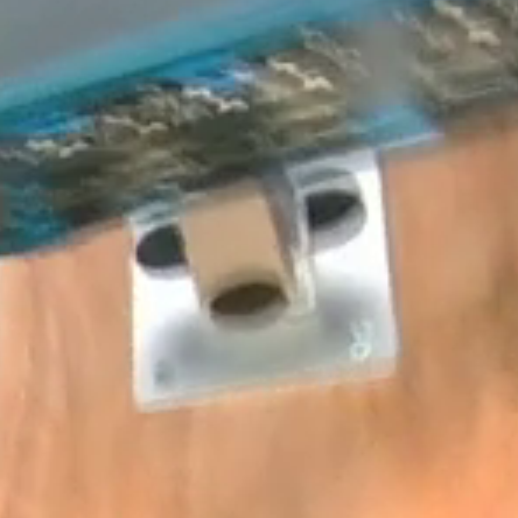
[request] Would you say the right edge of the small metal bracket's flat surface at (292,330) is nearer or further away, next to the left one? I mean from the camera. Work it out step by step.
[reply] Normal (right, down, forward): (-0.15, -0.58, -0.80)
Result: nearer
